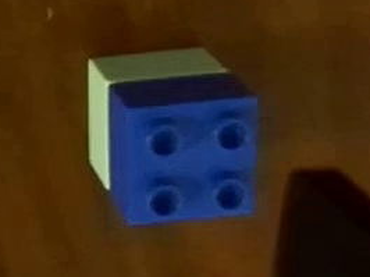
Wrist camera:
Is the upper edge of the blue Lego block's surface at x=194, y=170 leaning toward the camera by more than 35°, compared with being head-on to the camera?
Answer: no
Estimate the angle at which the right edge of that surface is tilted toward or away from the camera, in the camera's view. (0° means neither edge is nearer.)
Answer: 16° away
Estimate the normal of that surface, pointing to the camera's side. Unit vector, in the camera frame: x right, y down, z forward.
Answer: (0.25, 0.34, -0.91)
